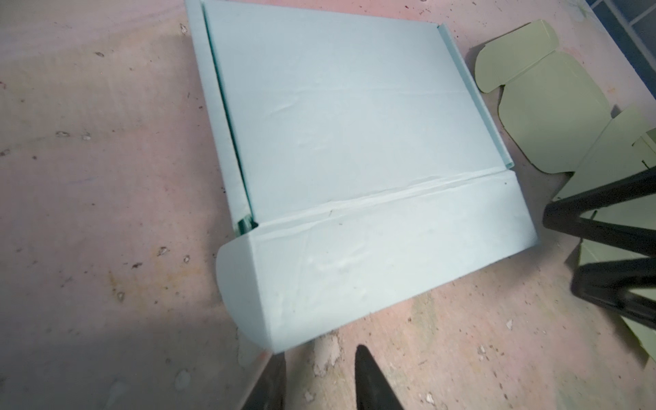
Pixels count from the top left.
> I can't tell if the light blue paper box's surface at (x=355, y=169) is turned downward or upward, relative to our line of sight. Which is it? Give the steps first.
Normal (right, down, forward): (0.31, -0.37, -0.88)
Result: Upward
